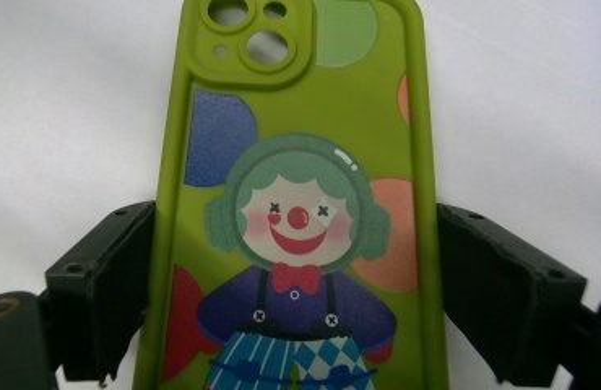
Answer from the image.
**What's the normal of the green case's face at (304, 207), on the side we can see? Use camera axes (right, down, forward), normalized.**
(0.10, -0.25, -0.96)

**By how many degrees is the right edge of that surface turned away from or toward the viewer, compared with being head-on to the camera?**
7° away.

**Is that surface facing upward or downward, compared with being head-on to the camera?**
Up.

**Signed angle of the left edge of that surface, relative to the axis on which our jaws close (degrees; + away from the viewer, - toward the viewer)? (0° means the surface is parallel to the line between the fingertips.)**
1

